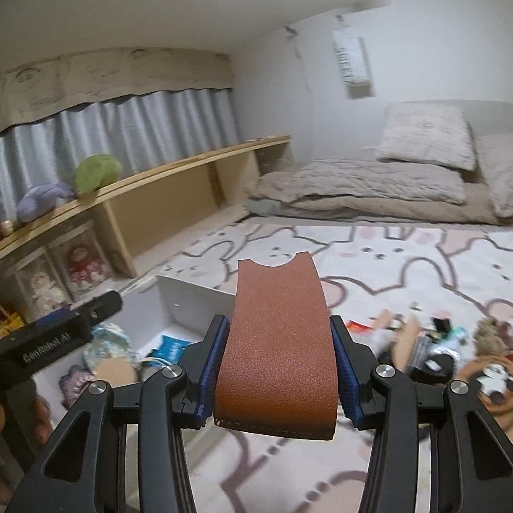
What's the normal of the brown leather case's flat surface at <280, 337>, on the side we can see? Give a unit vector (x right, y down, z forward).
[-0.07, -0.83, -0.55]
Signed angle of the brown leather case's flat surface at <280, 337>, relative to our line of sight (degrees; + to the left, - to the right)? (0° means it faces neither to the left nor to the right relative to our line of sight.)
2
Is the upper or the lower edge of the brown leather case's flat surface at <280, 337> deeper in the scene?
upper
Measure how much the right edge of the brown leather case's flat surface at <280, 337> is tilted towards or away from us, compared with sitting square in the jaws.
2° towards
